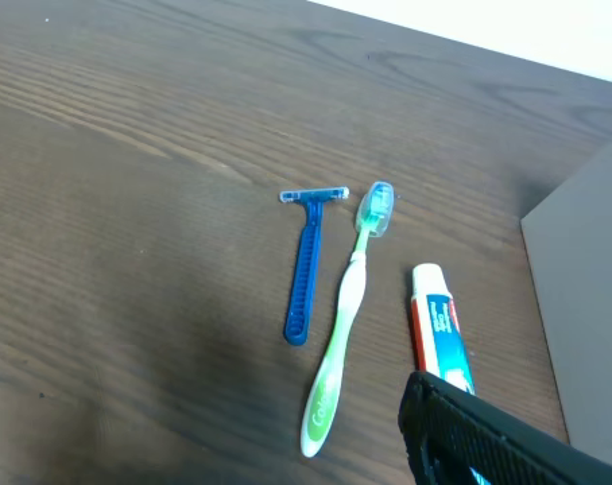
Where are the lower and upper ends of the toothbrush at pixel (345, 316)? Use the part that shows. (309, 456) and (379, 181)
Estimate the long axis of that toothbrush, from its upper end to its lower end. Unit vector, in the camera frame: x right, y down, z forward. x=-0.24, y=0.68, z=-0.69
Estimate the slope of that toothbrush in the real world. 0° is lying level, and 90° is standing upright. 0°
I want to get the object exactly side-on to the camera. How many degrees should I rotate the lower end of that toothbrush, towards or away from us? turn it 40° away from us
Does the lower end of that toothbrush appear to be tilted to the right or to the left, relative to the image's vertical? left
